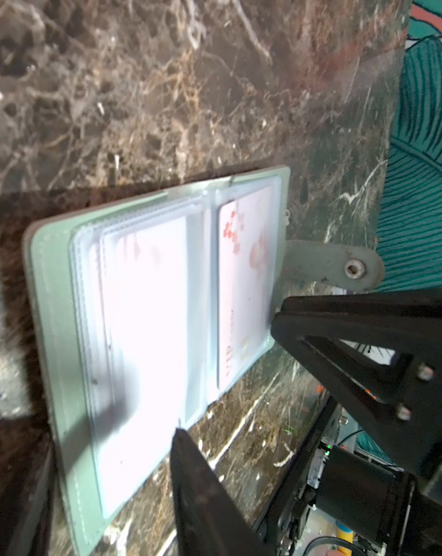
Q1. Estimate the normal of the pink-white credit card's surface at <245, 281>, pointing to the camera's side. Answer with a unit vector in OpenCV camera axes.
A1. x=0.87, y=0.18, z=-0.46

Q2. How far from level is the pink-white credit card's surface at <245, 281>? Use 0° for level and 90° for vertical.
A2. 0 deg

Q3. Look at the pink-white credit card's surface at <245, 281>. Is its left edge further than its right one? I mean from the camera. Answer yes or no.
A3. no

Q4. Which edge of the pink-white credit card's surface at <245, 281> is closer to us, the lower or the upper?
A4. the upper edge

